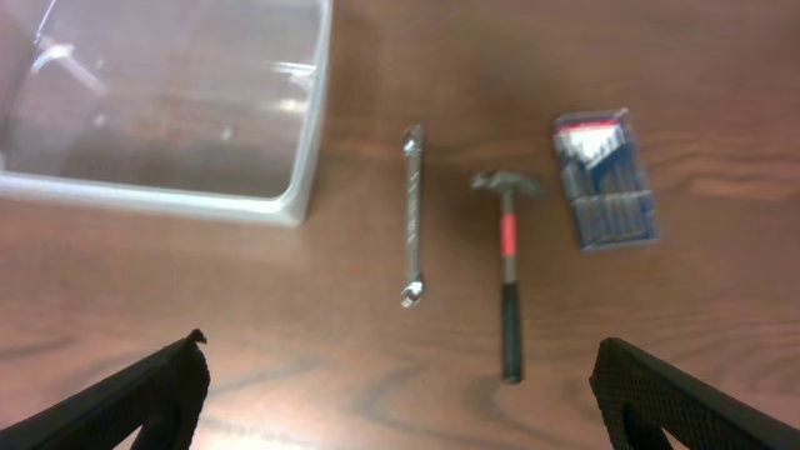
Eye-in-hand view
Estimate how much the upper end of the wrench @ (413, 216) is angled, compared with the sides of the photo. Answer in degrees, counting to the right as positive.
0

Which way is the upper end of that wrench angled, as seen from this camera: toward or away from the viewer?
away from the viewer

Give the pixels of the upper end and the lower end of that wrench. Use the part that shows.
(414, 125) and (413, 307)

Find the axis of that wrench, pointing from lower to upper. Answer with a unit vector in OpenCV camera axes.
x=0.01, y=-0.97, z=0.25

